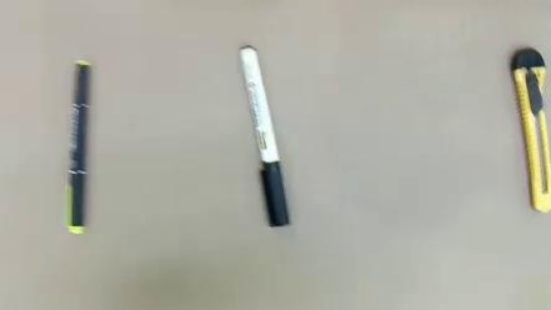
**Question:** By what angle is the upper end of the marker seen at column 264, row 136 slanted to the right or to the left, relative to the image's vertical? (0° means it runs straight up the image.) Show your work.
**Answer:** Ends: upper column 247, row 46; lower column 280, row 226
Result: 10 degrees to the left

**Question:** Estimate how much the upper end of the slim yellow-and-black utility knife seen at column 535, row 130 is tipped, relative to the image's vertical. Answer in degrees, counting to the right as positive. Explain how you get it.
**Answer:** Ends: upper column 522, row 49; lower column 542, row 212
Result: -7

